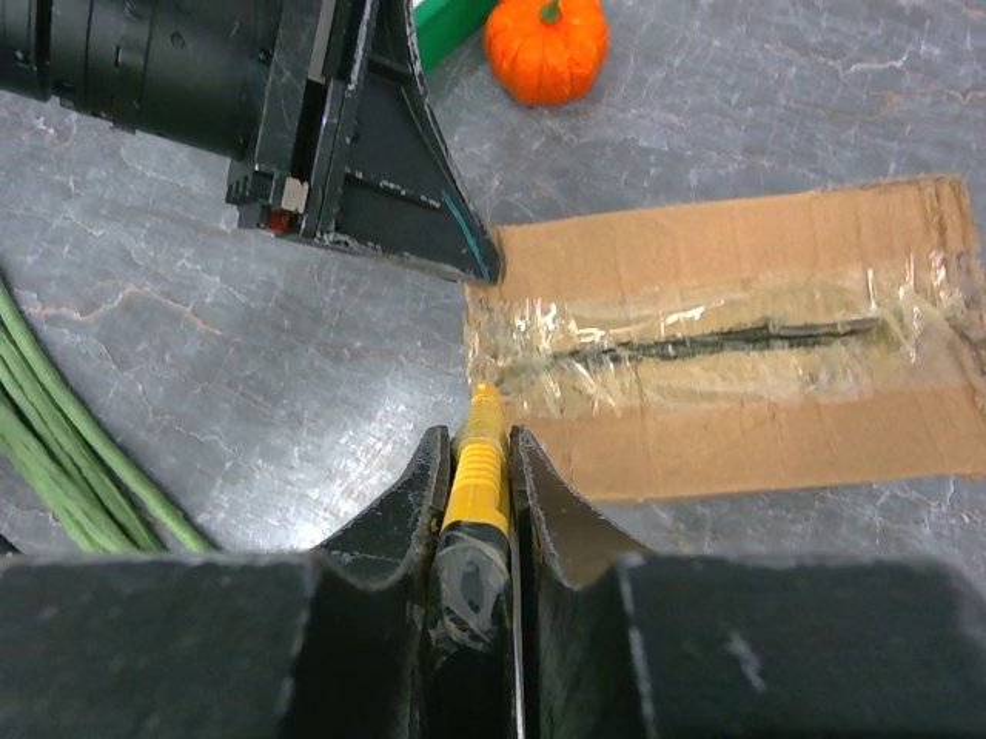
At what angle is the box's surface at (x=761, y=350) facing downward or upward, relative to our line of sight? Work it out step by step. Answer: Normal (right, down, forward): (-0.13, -0.24, -0.96)
Result: 17° up
